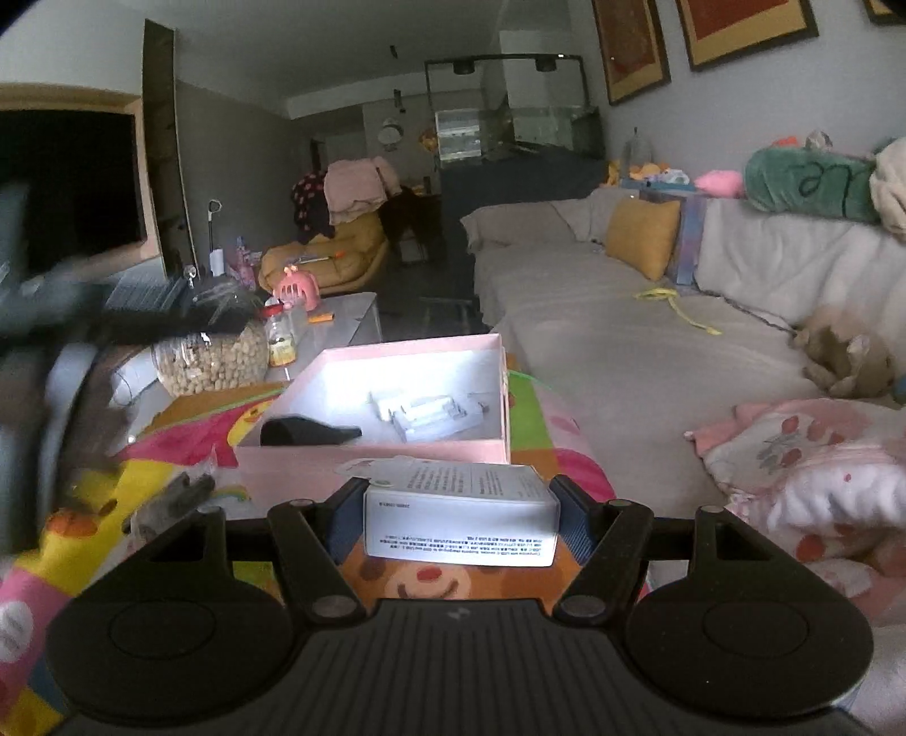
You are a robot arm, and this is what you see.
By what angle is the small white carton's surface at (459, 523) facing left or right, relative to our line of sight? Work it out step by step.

Normal (right, down, forward): x=-0.05, y=0.03, z=-1.00
Result: left by 2°

